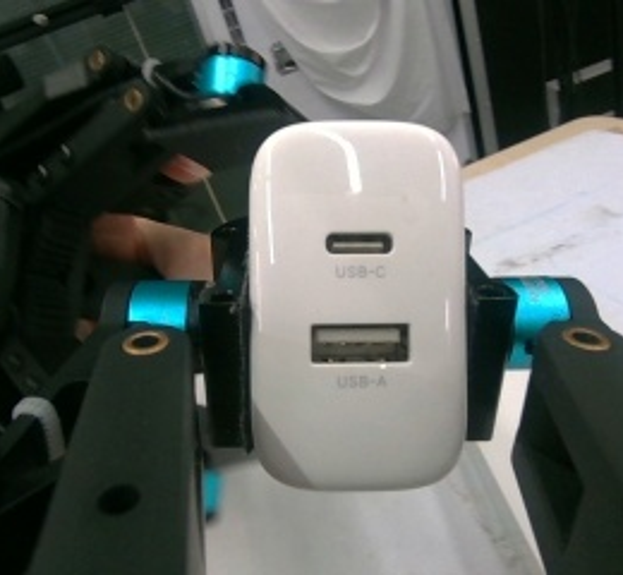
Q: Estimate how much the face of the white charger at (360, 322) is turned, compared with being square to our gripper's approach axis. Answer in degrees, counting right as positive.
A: -2
